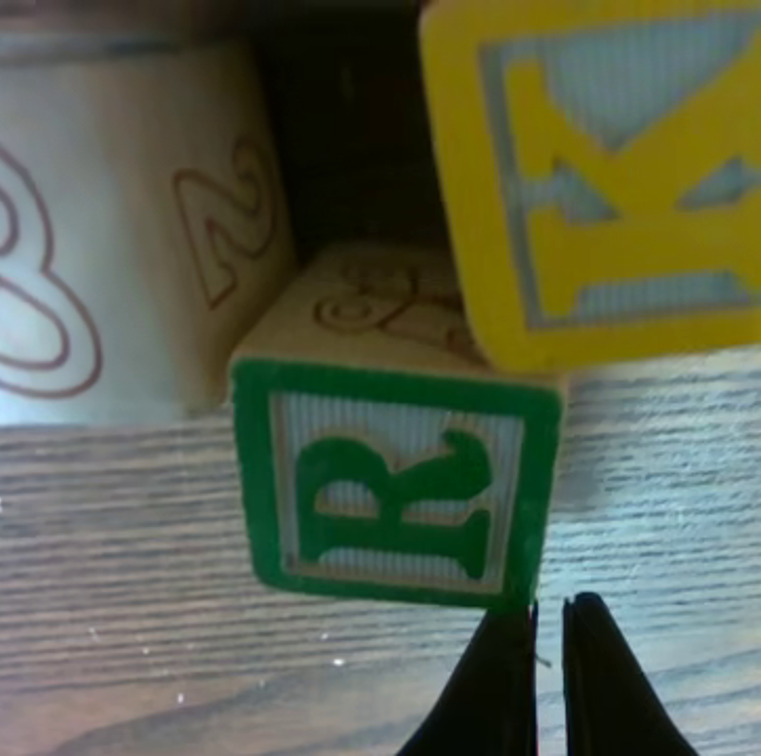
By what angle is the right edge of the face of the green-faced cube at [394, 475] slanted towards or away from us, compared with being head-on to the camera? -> 13 degrees towards
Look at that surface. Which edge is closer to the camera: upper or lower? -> upper
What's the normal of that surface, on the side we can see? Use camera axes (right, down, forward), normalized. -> (-0.21, 0.47, -0.85)
